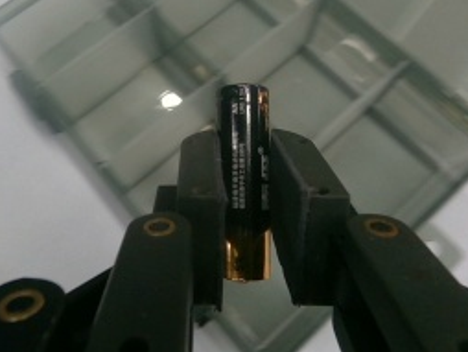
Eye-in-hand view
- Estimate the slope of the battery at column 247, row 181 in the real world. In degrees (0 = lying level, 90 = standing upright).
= 7 deg.
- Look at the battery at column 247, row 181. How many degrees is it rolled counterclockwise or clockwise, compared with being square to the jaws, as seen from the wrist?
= Counterclockwise by 1 deg.
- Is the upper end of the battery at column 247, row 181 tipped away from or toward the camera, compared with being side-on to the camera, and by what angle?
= Away by 7 deg.
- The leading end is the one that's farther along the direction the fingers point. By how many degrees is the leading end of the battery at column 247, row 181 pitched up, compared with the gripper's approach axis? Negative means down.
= 61
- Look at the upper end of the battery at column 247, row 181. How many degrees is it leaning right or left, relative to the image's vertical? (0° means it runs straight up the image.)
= Left by 2 deg.
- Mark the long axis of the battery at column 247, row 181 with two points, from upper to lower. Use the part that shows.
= column 244, row 84 and column 249, row 281
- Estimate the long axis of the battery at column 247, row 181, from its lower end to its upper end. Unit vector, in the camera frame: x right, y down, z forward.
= (-0.02, -0.99, 0.13)
